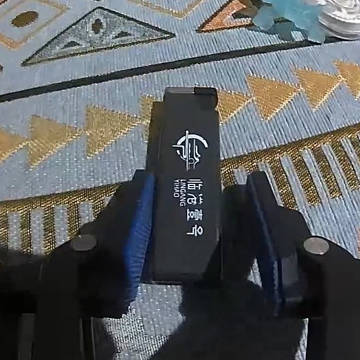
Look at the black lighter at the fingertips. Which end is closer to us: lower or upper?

lower

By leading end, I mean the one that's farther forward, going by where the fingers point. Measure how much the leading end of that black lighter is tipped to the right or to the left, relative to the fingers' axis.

left by 1°

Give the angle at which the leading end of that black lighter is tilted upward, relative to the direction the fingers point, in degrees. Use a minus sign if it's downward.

37

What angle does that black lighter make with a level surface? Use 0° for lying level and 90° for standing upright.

1°

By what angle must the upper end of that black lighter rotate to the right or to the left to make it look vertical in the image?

0°

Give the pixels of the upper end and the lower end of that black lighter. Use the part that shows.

column 186, row 86 and column 188, row 284

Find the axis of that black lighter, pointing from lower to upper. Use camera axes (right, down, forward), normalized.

x=0.01, y=-0.92, z=0.40

